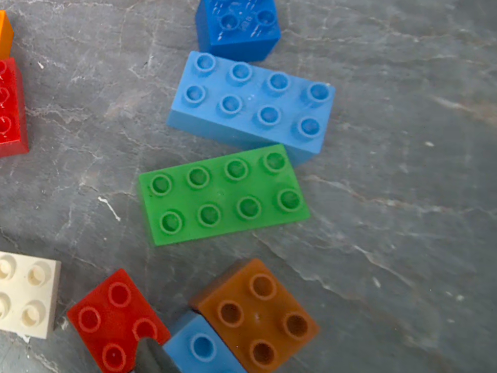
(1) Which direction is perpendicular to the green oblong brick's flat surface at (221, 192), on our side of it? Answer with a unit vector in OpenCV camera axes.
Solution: (0.31, -0.24, -0.92)
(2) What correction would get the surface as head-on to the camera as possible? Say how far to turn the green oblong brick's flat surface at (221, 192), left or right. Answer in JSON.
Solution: {"turn": "left", "degrees": 15}
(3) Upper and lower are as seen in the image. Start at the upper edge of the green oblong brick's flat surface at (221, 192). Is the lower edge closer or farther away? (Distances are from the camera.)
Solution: Closer
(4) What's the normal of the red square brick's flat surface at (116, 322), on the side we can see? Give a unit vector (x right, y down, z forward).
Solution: (0.26, -0.26, -0.93)
